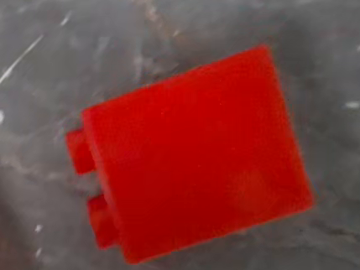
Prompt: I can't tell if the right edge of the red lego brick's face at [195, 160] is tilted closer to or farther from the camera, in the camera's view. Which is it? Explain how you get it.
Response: Normal (right, down, forward): (0.17, -0.01, -0.99)
Result: farther from the camera

